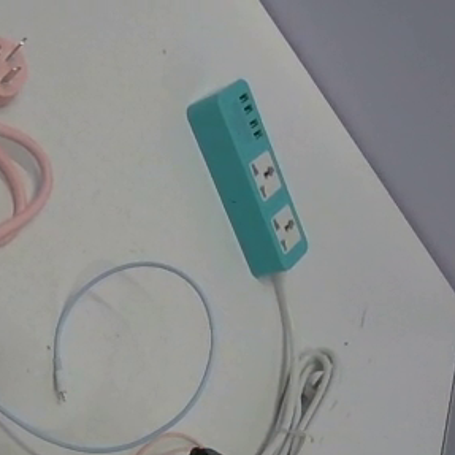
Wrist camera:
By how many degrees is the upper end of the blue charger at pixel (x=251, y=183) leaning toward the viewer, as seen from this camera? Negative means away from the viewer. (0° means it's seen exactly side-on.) 10
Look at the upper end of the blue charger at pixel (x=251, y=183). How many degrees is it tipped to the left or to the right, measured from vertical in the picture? 22 degrees left
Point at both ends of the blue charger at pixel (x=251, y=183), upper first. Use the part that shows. (x=214, y=92) and (x=285, y=270)
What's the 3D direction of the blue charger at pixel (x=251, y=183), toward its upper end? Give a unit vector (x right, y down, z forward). [-0.39, -0.89, -0.22]
